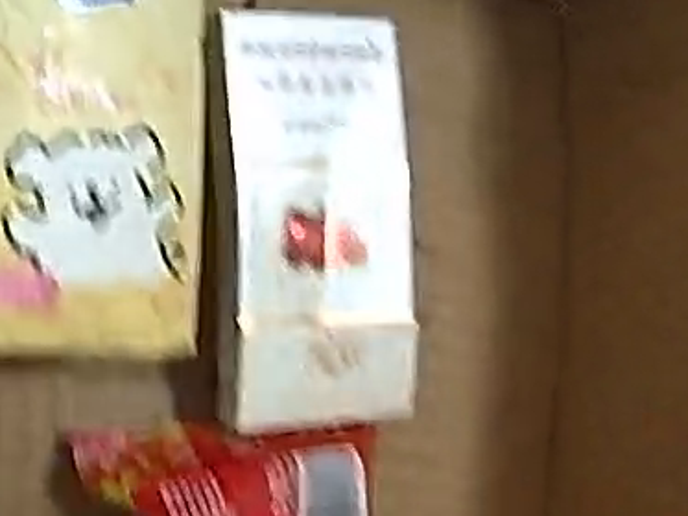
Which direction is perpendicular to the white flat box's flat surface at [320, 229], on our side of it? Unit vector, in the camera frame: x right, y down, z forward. (0.55, -0.03, -0.83)
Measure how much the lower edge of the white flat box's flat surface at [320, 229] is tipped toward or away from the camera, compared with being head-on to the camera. 3 deg toward
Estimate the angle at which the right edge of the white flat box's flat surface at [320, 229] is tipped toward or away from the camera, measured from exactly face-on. 32 deg away
